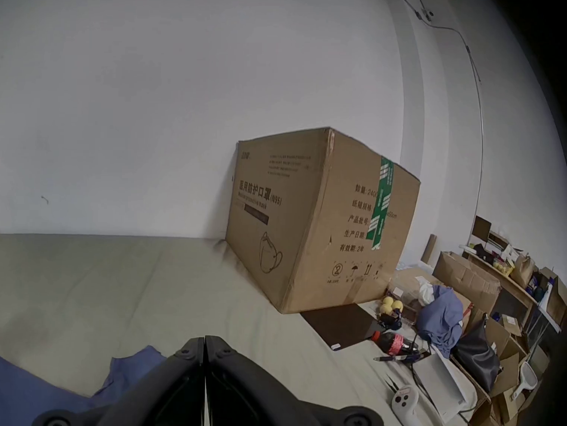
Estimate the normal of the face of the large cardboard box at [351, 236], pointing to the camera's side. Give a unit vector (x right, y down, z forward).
[0.49, 0.24, -0.84]
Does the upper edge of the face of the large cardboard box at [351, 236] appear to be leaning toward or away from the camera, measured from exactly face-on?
toward
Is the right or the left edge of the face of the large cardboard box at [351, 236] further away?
right
